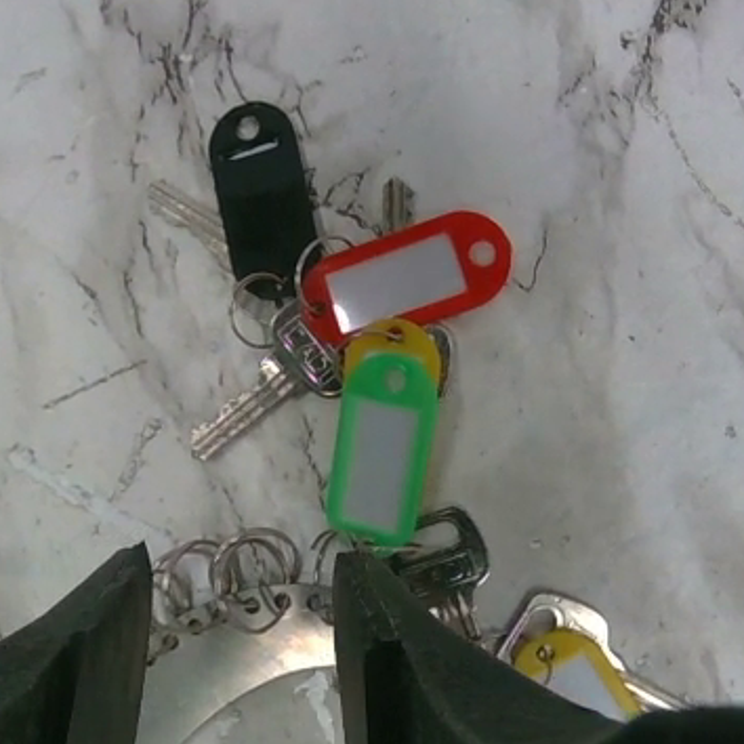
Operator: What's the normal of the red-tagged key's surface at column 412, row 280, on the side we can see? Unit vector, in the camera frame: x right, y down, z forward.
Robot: [-0.02, -0.05, -1.00]
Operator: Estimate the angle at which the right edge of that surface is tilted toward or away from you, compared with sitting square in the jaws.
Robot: toward by 9°
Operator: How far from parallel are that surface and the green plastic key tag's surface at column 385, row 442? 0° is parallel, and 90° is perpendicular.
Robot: 11°
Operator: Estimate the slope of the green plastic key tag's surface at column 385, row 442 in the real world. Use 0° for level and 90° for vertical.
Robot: 6°
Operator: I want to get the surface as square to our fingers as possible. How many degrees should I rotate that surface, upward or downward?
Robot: turn it down by 41°
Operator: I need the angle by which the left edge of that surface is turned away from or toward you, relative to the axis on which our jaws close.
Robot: away by 18°
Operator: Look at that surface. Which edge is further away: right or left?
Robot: left
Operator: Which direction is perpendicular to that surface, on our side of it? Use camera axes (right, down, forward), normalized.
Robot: [-0.18, 0.05, -0.98]
